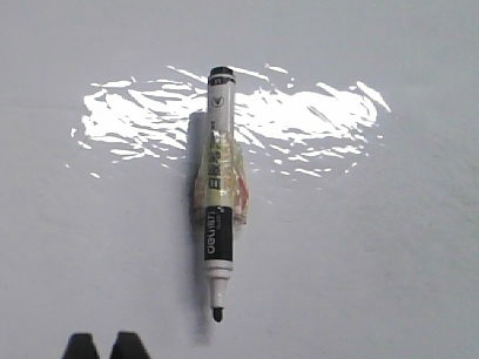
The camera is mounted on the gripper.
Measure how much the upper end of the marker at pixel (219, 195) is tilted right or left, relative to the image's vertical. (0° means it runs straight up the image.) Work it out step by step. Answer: Ends: upper (221, 67); lower (217, 320)
Result: 1° right
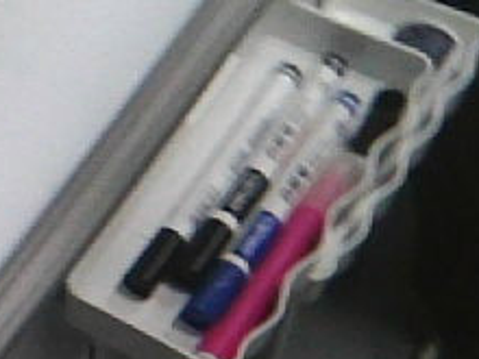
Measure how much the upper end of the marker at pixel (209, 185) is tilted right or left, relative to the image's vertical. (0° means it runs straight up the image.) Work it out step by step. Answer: Ends: upper (296, 65); lower (130, 294)
Result: 36° right
